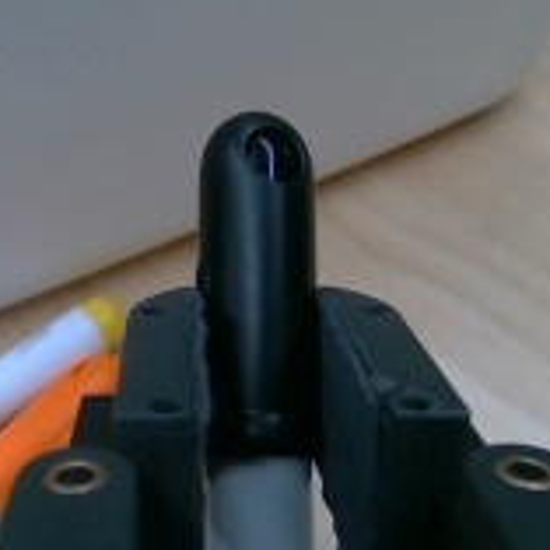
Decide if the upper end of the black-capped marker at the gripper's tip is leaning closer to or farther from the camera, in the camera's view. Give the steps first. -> Ends: upper <257, 113>; lower <264, 457>
Axis, lower to upper (right, down, forward): (-0.02, -0.98, 0.18)
Result: farther from the camera
